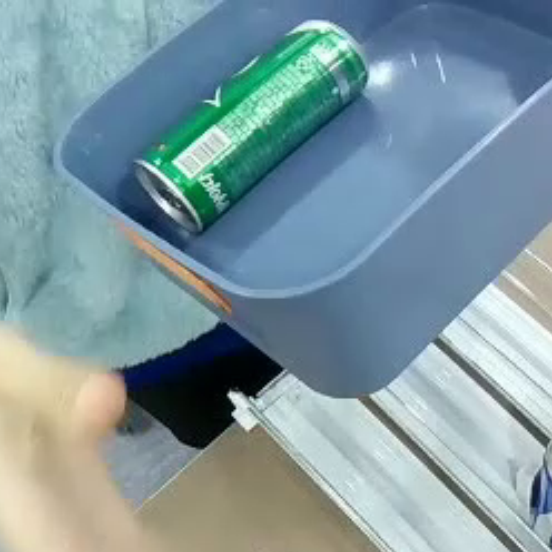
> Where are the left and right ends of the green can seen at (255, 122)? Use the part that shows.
(160, 207) and (354, 41)
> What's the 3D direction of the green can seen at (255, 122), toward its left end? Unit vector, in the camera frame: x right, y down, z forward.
(-0.70, 0.68, -0.20)
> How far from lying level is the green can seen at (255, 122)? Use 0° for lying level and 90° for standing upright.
3°
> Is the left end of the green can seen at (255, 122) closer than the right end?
Yes
